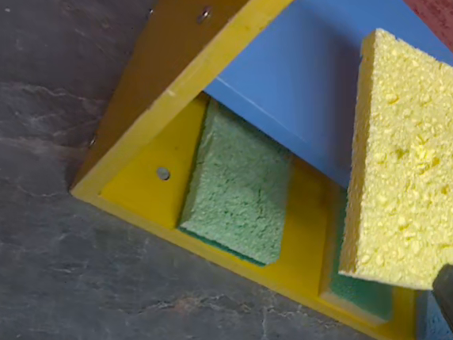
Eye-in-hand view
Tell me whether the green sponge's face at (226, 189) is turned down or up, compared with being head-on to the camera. up
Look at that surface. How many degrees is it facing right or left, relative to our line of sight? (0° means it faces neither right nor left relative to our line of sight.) right by 35°
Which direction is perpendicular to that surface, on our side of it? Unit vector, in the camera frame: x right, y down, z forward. (0.53, -0.43, -0.73)
